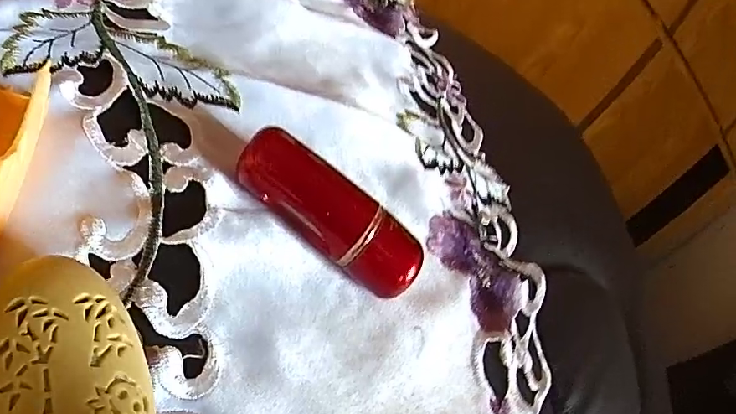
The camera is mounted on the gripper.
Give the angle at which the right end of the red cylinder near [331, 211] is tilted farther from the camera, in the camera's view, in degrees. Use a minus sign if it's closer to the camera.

1

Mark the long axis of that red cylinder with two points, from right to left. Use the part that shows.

[410, 284] and [247, 144]

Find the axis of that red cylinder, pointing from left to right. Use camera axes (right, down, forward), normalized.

x=0.77, y=0.63, z=0.07

